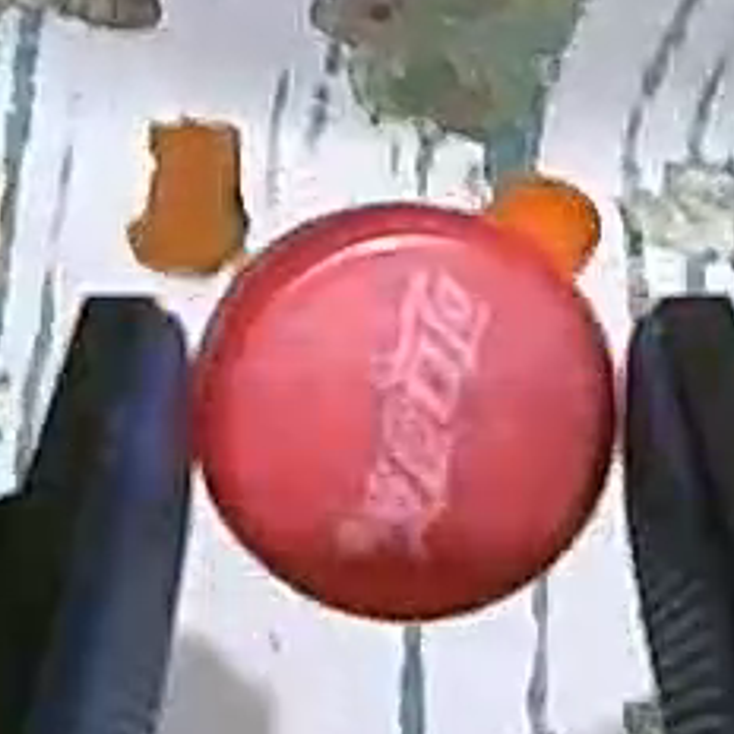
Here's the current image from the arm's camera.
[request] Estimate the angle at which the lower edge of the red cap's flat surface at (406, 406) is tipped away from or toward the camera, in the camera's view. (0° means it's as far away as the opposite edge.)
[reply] Away from the camera by 7 degrees
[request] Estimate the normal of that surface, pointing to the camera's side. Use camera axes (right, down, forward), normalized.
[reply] (-0.01, 0.11, -0.99)
